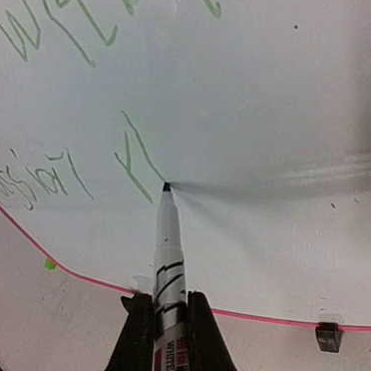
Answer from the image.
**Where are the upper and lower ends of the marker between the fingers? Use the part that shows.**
(169, 182) and (170, 370)

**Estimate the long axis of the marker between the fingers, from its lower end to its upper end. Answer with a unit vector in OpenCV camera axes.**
x=-0.04, y=-0.48, z=0.88

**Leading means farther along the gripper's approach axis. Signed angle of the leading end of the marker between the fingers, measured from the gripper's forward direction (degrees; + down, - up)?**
7

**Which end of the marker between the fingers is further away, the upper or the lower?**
the upper end

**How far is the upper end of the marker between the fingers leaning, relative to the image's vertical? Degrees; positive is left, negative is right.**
0

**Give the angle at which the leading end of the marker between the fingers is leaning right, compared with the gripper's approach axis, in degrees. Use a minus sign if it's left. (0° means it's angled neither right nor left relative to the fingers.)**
-1

